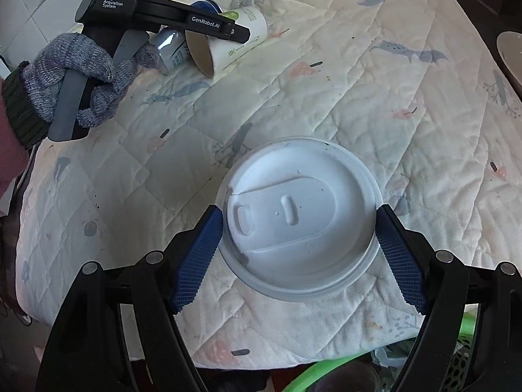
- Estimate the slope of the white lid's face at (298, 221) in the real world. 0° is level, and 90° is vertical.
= 10 deg
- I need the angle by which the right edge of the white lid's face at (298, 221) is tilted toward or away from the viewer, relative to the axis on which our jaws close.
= toward by 2 deg
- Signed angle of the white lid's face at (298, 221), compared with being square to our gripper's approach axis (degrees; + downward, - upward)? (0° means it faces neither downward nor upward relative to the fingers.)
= -39
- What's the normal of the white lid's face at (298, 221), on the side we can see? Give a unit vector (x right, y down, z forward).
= [-0.17, -0.22, -0.96]
